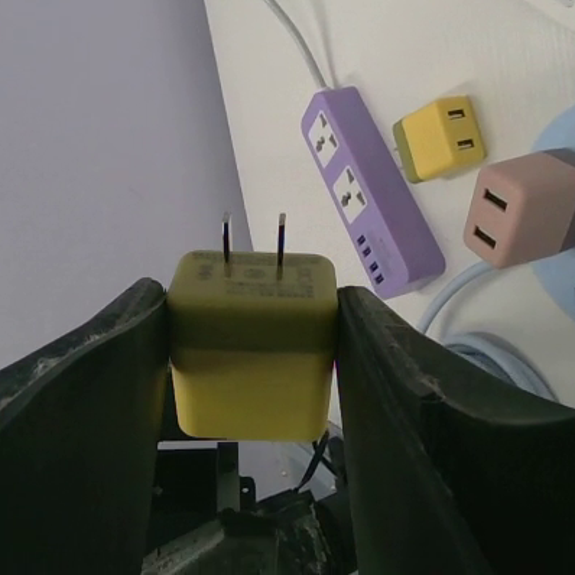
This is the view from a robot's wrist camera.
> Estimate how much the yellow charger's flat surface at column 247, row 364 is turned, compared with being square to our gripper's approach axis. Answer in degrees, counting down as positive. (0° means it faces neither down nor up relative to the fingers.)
-21
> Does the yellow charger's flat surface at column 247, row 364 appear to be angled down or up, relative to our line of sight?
down
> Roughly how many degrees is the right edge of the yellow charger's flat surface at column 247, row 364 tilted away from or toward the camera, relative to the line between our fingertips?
toward the camera by 3°
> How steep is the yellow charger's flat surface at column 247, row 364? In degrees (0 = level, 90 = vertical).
62°
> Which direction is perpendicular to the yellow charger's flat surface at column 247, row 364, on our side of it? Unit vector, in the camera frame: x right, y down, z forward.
(-0.03, 0.57, -0.82)
